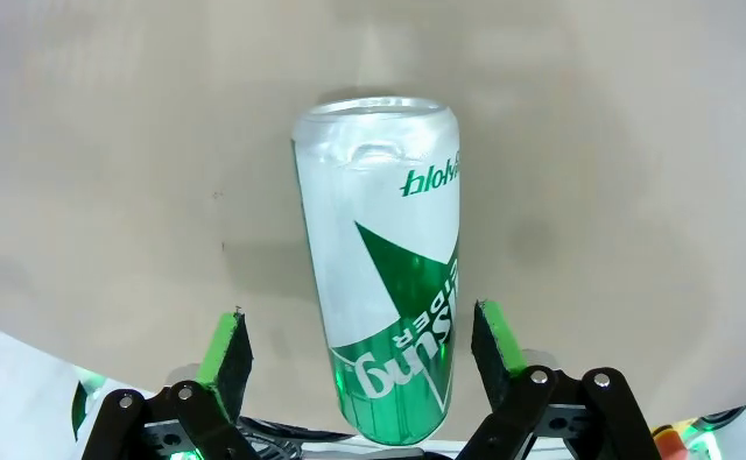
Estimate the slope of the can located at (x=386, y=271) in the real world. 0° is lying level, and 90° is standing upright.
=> 5°
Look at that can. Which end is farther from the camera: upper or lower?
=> lower
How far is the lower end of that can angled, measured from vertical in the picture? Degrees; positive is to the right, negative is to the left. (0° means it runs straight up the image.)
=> 5
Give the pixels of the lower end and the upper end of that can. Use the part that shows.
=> (x=400, y=445) and (x=370, y=97)
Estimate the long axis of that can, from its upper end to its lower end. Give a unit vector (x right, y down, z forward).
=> [0.09, 0.85, 0.52]
